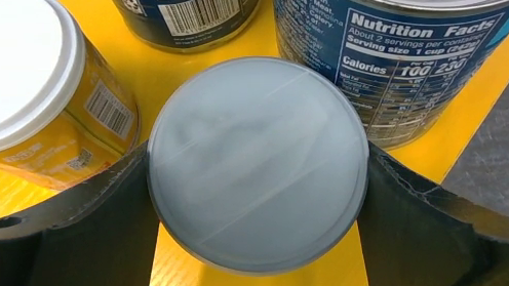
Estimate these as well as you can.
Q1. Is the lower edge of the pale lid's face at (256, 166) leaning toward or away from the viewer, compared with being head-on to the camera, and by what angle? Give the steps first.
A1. Normal (right, down, forward): (-0.06, -0.21, -0.98)
Result: Toward by 9°.

